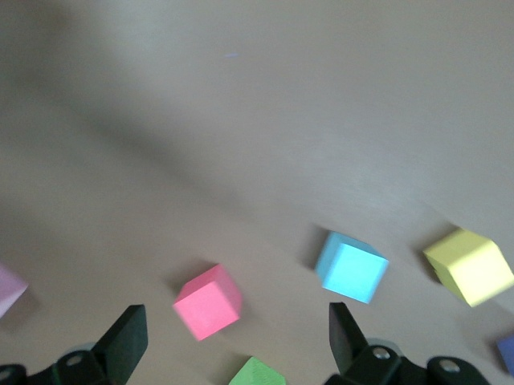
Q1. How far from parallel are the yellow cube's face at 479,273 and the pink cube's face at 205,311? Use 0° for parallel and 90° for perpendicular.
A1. 2 deg.

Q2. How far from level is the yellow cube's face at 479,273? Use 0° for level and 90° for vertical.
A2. 2 deg.

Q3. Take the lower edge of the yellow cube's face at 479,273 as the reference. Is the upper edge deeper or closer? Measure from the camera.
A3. Closer.

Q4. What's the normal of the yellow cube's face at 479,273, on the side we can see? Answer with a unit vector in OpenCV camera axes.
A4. x=-0.05, y=0.15, z=-0.99

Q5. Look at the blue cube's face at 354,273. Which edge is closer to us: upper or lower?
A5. Upper.

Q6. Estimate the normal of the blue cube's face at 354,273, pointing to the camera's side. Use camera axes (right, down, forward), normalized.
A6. x=-0.01, y=0.14, z=-0.99

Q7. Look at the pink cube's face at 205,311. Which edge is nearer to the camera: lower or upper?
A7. Upper.

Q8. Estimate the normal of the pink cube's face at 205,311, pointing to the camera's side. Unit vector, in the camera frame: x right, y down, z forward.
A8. x=-0.01, y=0.13, z=-0.99

